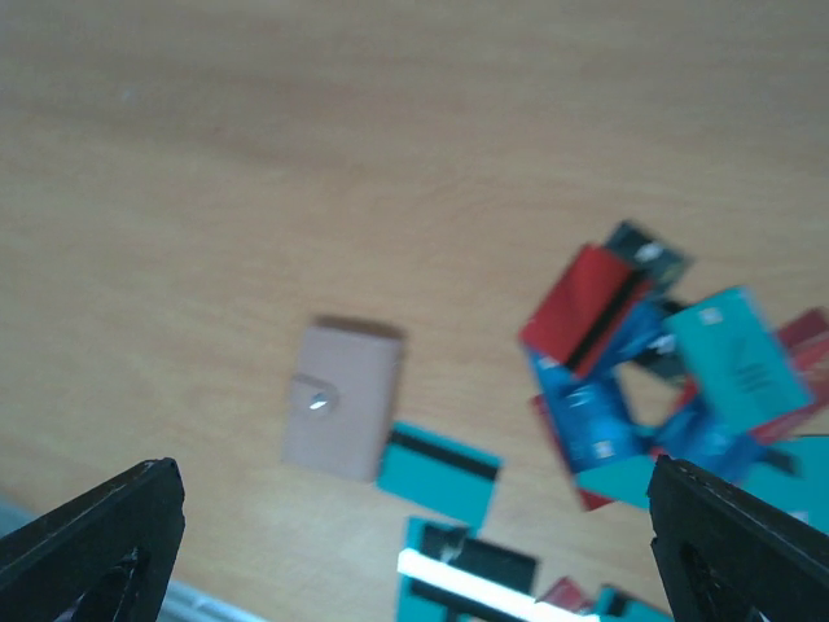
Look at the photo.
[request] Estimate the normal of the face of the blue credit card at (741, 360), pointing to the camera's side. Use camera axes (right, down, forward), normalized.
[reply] x=-0.21, y=-0.12, z=-0.97
